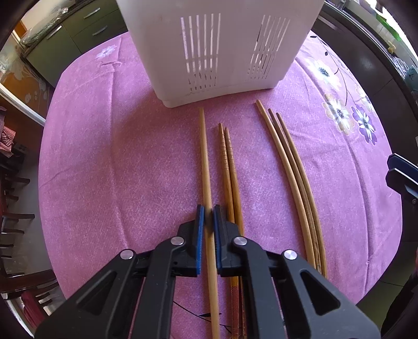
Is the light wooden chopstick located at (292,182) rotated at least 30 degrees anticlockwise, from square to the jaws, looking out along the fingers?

No.

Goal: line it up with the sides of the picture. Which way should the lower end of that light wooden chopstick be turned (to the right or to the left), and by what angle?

Turn it left by 18 degrees.

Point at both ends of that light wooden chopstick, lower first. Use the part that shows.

(311,269) and (257,99)

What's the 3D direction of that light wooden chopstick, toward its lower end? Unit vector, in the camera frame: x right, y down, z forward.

[0.28, 0.93, -0.22]

